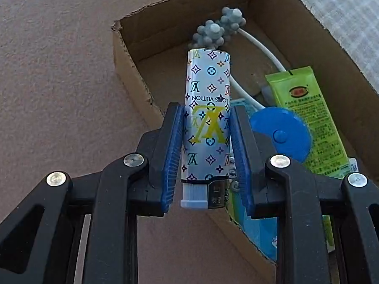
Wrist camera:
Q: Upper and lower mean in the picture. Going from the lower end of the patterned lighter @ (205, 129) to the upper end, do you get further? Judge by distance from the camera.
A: yes
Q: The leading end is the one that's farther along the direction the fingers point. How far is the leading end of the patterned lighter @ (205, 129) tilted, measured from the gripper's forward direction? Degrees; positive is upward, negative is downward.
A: 47
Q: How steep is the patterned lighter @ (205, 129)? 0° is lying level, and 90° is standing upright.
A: 8°
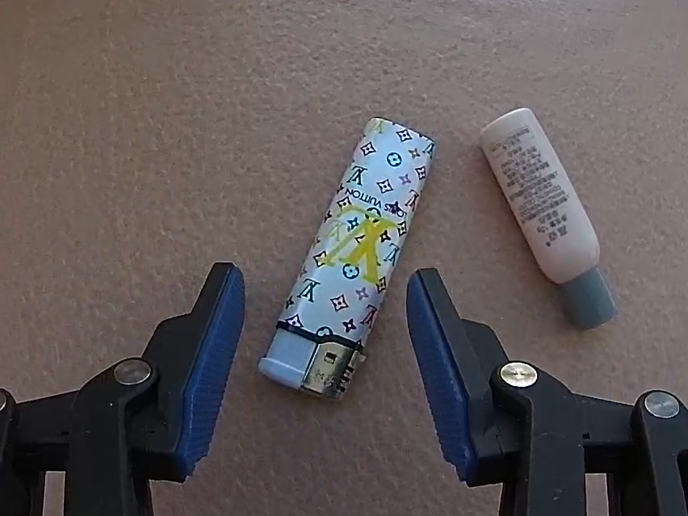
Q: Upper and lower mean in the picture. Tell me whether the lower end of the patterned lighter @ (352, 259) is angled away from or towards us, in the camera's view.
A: towards us
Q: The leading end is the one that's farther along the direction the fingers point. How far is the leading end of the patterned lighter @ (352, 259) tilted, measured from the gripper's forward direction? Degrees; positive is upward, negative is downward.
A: 46
